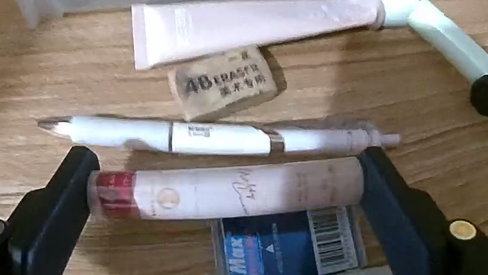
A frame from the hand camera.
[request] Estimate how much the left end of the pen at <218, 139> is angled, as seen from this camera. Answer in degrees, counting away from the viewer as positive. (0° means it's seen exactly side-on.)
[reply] -3
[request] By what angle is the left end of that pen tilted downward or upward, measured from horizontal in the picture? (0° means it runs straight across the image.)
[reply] 2° up.
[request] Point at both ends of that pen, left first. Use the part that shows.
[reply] <37, 125> and <399, 138>
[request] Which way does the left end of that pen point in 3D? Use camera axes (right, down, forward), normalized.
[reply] x=-0.99, y=-0.03, z=-0.11
